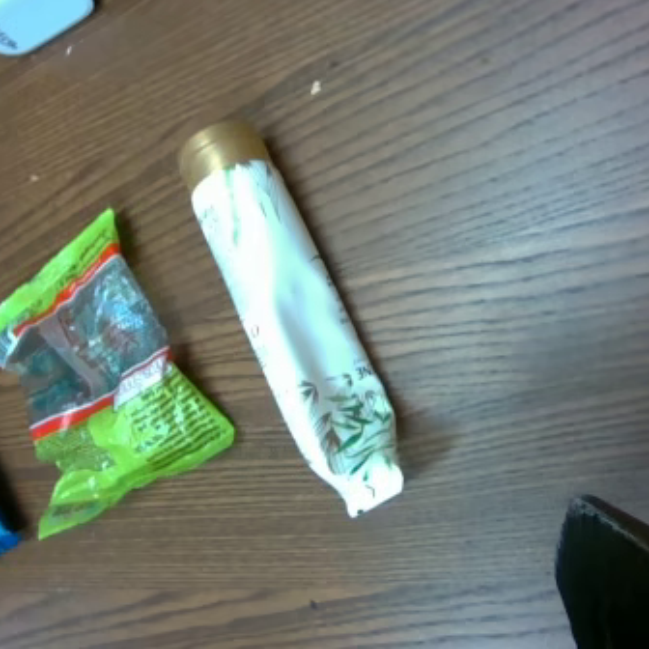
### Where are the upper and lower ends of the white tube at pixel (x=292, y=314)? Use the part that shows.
(x=204, y=130) and (x=382, y=503)

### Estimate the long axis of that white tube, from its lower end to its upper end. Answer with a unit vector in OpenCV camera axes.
(-0.43, -0.90, 0.09)

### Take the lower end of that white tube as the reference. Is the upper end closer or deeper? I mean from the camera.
Deeper.

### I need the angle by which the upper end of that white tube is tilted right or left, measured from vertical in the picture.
Left by 26 deg.

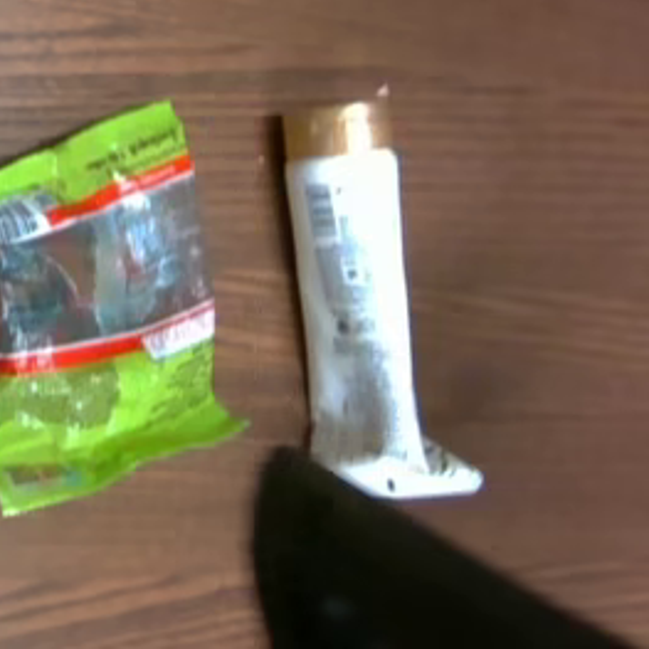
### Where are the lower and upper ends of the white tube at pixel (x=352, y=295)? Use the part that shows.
(x=378, y=495) and (x=326, y=108)

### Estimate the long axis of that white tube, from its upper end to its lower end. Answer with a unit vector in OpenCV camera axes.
(0.09, 0.96, 0.25)

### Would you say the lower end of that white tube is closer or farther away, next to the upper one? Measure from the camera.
Farther away.

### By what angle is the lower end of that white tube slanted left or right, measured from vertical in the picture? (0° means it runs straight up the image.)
Right by 8 deg.

